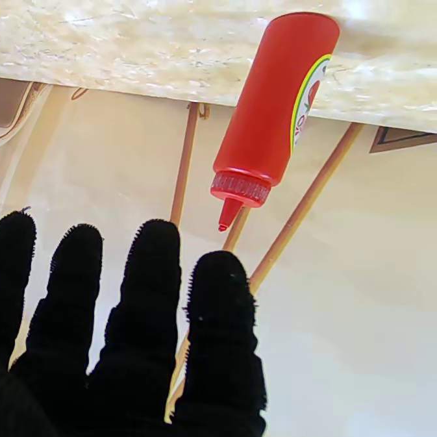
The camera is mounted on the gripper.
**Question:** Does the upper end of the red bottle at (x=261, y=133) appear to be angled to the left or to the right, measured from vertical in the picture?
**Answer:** right

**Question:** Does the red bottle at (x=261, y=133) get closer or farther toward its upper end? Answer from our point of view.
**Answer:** farther

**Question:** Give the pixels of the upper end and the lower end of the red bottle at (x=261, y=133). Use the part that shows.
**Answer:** (x=313, y=13) and (x=218, y=229)

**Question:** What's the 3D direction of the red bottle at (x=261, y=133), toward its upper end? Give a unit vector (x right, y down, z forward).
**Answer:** (0.36, -0.93, 0.08)

